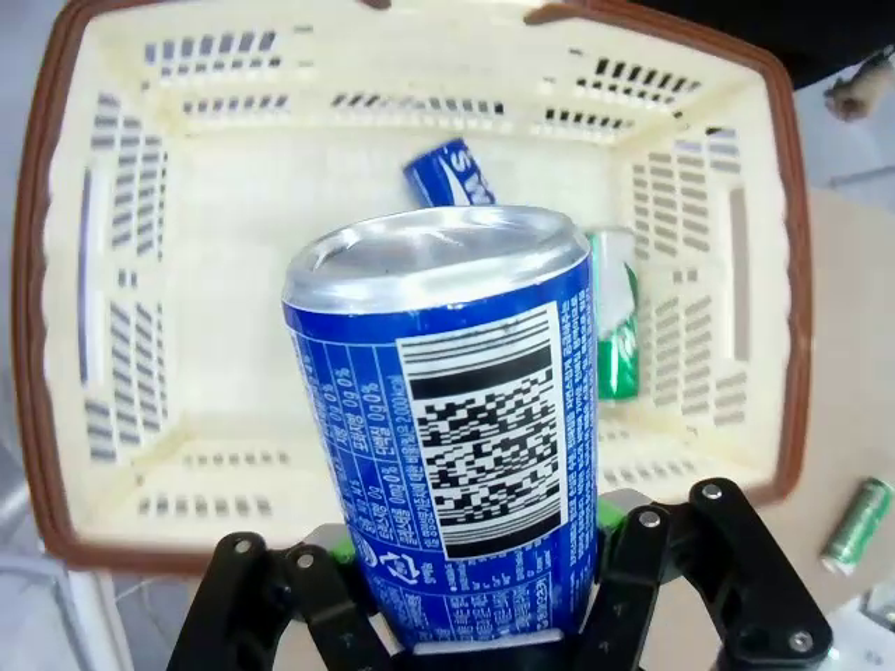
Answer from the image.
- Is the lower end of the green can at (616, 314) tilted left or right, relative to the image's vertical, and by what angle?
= right by 3°
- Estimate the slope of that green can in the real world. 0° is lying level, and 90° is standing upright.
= 1°
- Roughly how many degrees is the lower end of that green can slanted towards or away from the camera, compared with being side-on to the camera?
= away by 1°
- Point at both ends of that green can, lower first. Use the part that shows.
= (619, 400) and (609, 228)
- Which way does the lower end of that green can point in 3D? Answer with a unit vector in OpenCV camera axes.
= (0.07, 1.00, 0.04)
